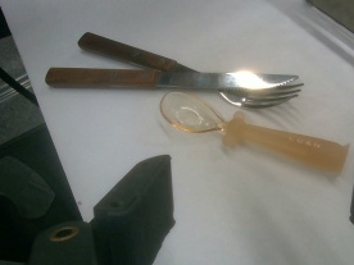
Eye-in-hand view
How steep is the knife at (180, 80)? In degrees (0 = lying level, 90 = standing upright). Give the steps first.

Ends: right (296, 83); left (45, 76)
Axis, left to right (right, down, forward): x=0.94, y=0.04, z=-0.33
Up: x=-0.28, y=-0.51, z=-0.82
Result: 1°

